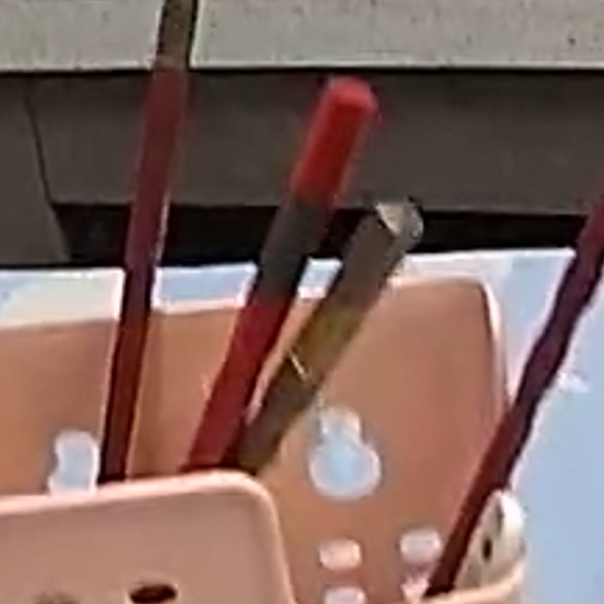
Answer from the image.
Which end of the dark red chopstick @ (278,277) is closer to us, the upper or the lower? the upper end
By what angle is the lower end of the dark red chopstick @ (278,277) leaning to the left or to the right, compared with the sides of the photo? 22 deg to the left
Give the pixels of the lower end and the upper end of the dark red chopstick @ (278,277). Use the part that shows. (198,474) and (358,79)
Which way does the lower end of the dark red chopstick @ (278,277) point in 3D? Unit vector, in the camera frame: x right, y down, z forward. x=-0.33, y=0.78, z=0.53
